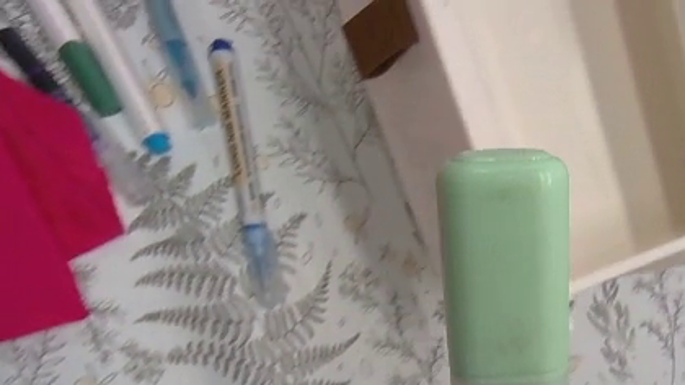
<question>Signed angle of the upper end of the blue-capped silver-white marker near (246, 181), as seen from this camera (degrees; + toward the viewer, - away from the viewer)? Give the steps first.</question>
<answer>Ends: upper (217, 39); lower (271, 306)
Axis, lower to upper (right, down, forward): [-0.14, -0.97, 0.18]
Result: -12</answer>
